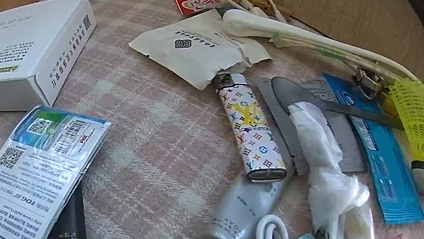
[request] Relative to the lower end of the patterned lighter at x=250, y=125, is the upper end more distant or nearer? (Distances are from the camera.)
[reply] More distant.
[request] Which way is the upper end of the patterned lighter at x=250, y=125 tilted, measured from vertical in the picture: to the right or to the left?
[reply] To the left.
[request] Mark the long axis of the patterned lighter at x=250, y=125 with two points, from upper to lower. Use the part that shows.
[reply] x=224, y=71 and x=270, y=183
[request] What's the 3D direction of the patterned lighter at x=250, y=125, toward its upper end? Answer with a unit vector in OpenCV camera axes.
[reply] x=-0.18, y=-0.66, z=0.73
